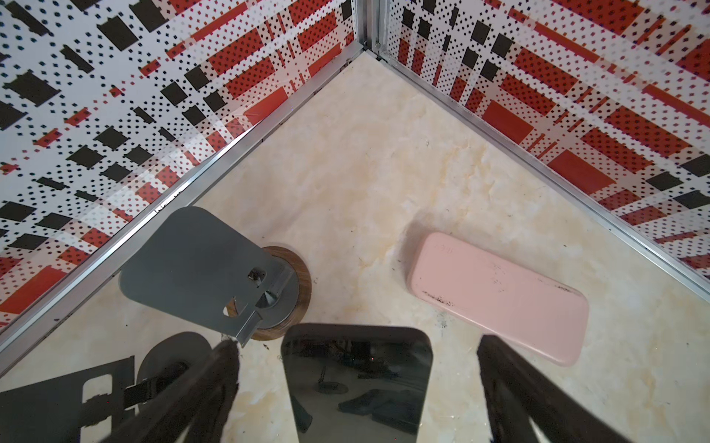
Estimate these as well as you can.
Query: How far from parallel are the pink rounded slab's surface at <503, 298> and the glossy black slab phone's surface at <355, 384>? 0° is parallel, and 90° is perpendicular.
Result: 42°
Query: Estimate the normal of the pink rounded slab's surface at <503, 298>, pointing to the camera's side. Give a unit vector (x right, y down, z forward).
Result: [-0.07, -0.24, -0.97]
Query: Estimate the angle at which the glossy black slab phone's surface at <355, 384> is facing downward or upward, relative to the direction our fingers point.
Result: 1° downward
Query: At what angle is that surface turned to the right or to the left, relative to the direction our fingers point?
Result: 2° to the left
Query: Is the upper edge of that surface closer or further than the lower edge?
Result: closer
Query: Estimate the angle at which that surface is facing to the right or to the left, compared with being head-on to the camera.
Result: 4° to the left
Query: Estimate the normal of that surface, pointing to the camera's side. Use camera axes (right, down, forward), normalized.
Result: [-0.04, 0.48, -0.88]
